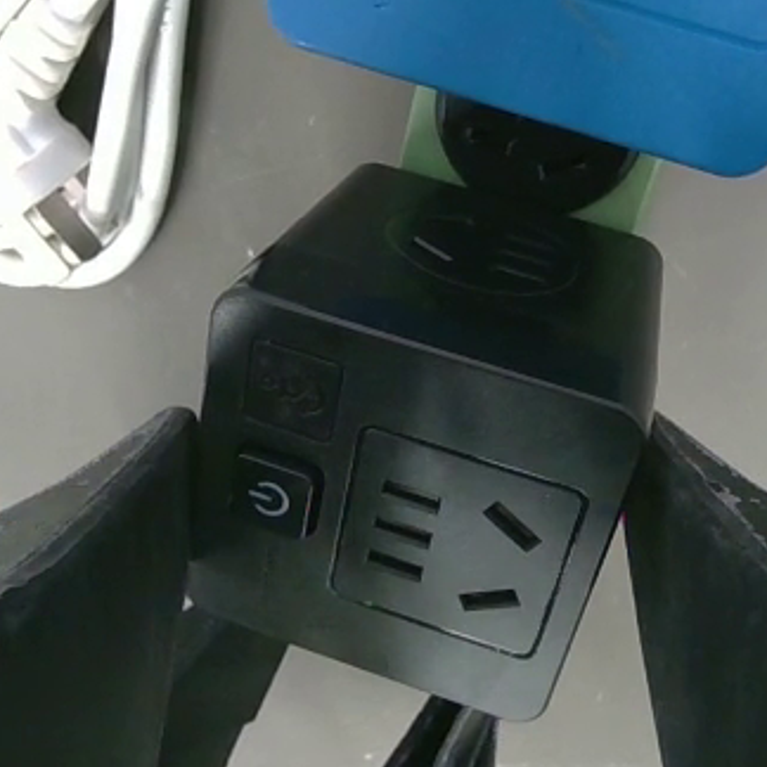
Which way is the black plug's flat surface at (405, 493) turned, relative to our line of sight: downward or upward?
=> downward
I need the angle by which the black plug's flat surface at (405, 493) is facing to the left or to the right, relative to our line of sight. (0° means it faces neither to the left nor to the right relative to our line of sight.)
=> 17° to the left
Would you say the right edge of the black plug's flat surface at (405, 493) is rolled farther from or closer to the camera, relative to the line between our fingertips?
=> closer to the camera
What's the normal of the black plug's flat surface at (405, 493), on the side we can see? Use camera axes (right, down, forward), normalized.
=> x=-0.26, y=0.48, z=-0.84
